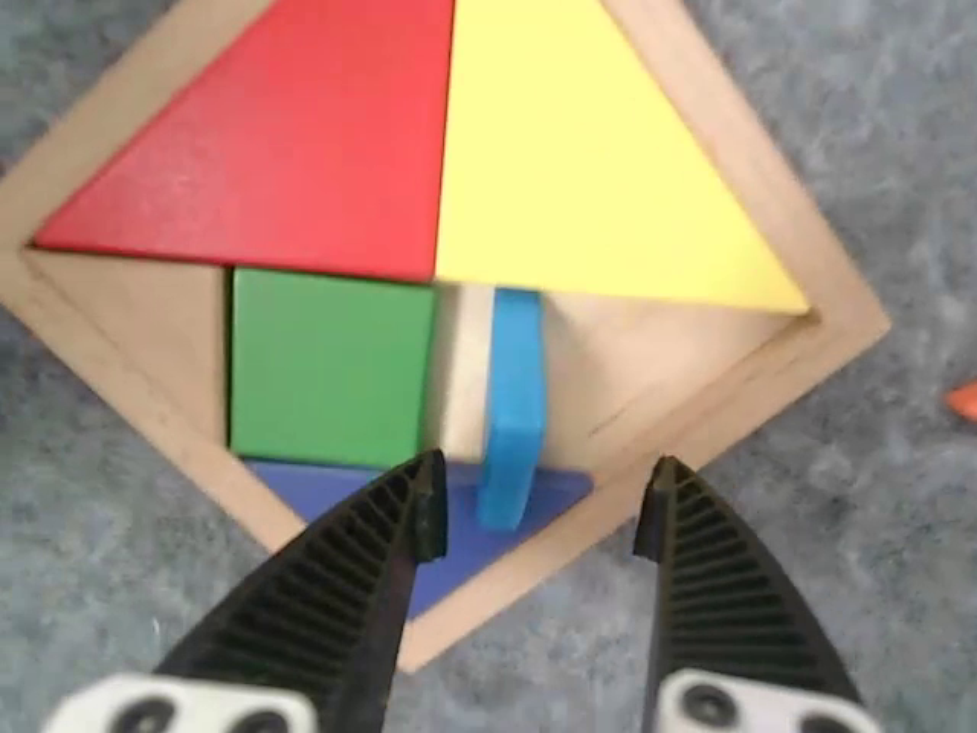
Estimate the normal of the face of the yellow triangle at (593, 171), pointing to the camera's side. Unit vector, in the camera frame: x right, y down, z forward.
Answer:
[0.02, 0.30, -0.96]
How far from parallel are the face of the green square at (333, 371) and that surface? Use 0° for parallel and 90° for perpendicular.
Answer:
0°
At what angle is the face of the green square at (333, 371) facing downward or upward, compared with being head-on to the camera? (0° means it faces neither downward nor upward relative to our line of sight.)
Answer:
down by 18°
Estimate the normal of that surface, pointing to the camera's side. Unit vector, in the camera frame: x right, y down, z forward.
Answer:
[0.01, 0.30, -0.95]
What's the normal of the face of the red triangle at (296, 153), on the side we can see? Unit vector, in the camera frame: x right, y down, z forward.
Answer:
[0.01, 0.28, -0.96]
